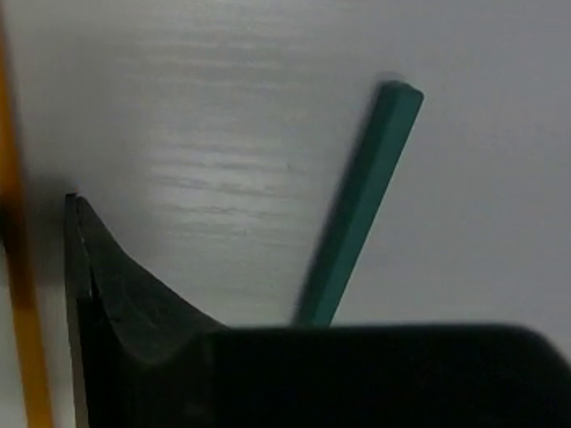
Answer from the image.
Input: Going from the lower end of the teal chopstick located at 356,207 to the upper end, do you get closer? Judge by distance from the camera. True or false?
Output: true
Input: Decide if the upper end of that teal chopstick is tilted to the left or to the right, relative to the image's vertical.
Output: right
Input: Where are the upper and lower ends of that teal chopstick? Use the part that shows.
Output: 405,83 and 306,328
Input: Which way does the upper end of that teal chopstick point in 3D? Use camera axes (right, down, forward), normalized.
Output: x=0.33, y=-0.89, z=-0.33
